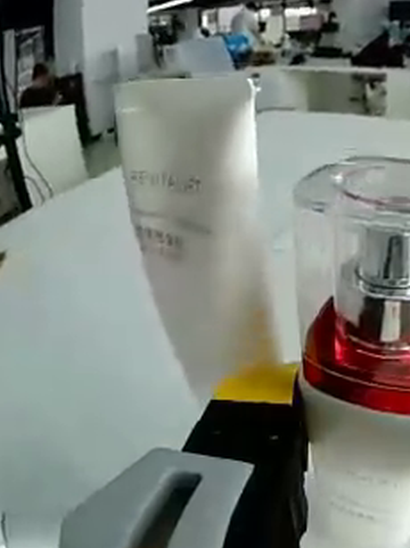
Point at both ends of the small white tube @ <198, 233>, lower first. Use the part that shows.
<240, 388> and <179, 74>
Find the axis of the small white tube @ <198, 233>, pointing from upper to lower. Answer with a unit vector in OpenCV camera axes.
(0.20, 0.88, 0.44)
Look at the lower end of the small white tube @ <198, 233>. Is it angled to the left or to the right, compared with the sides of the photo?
To the right
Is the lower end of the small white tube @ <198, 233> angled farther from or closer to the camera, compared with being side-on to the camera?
Farther from the camera
